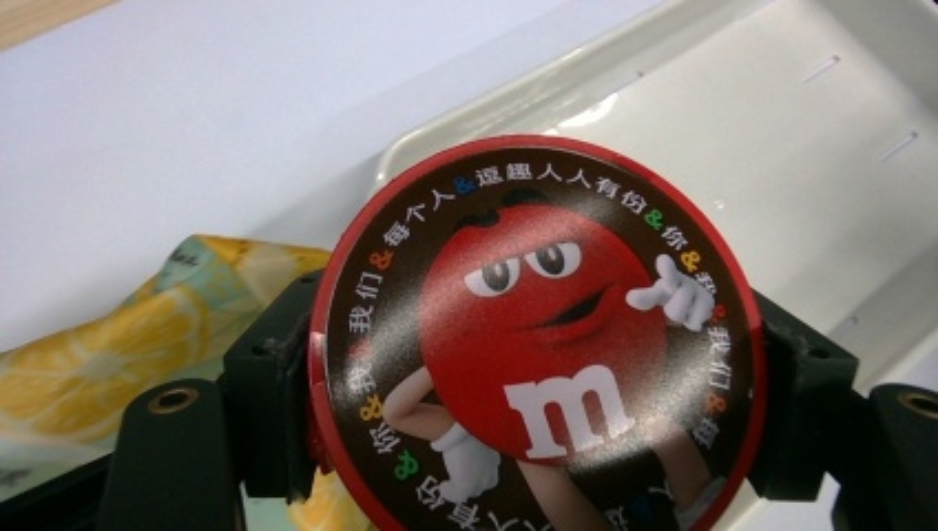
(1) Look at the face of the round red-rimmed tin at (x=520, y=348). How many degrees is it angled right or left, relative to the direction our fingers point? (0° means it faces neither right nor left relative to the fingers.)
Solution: 4° right
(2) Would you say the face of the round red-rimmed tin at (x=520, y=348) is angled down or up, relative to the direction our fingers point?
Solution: Up
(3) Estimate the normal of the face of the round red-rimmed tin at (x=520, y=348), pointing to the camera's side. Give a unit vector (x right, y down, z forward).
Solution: x=0.06, y=-0.22, z=-0.97
